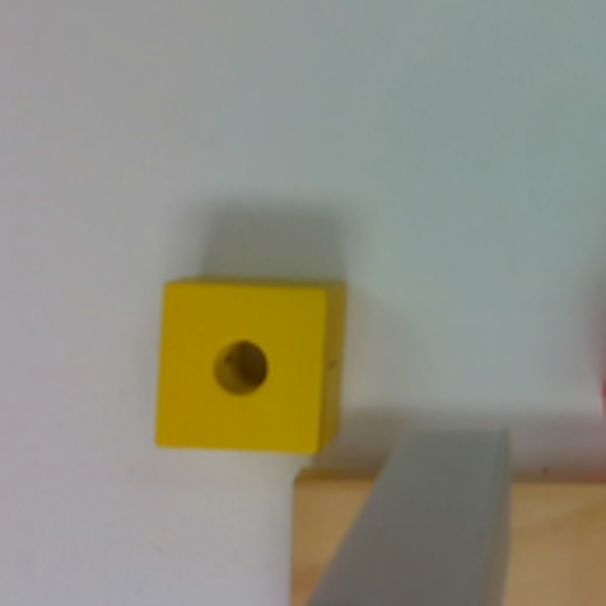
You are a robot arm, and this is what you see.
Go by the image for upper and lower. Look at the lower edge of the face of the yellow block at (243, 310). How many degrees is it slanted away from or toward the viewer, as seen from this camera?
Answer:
away by 5°
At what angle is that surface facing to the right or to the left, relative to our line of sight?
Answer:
left by 17°
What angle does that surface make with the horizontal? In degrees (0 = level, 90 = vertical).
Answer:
2°
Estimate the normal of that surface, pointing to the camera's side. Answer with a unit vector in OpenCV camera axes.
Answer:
(-0.25, 0.08, -0.96)
